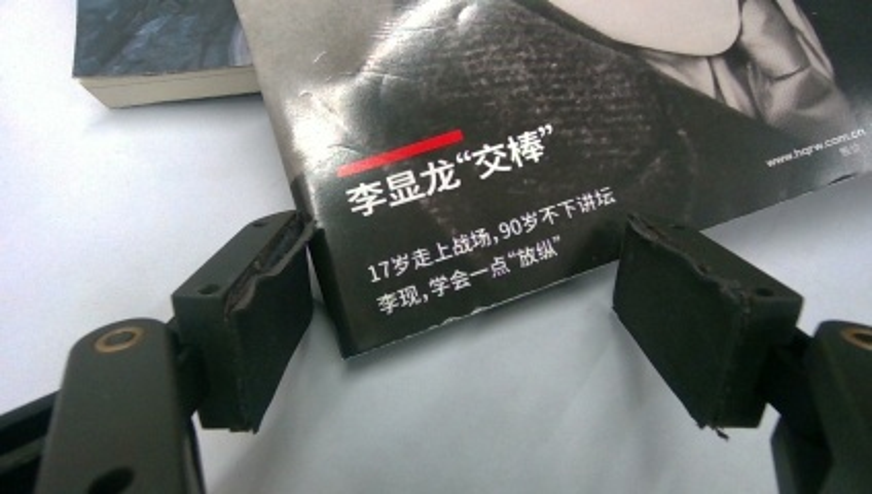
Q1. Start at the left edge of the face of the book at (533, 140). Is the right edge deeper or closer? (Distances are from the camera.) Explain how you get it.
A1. Normal (right, down, forward): [0.11, -0.13, -0.98]
Result: Deeper

